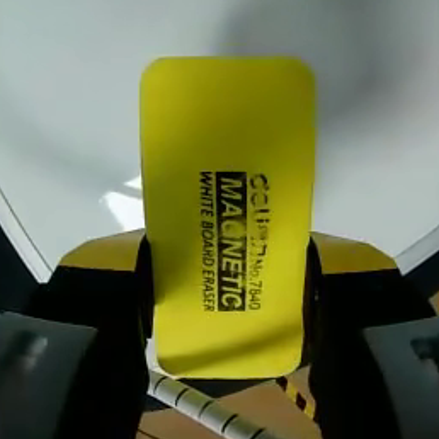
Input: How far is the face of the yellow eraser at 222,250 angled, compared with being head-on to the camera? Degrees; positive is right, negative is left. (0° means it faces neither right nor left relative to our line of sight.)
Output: 0
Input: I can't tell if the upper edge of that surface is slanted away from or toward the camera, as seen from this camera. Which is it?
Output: toward
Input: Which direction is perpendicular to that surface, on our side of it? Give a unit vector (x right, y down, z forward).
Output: x=0.00, y=0.29, z=-0.96
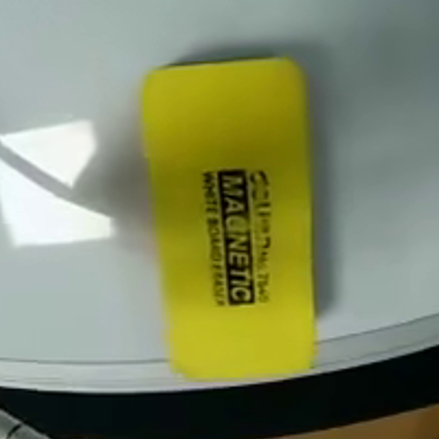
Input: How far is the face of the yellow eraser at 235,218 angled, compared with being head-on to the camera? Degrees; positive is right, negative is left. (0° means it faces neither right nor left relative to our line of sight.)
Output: -1
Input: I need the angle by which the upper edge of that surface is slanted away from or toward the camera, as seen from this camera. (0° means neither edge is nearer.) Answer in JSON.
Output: {"direction": "toward", "degrees": 19}
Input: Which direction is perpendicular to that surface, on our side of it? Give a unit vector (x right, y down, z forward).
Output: x=-0.05, y=0.32, z=-0.95
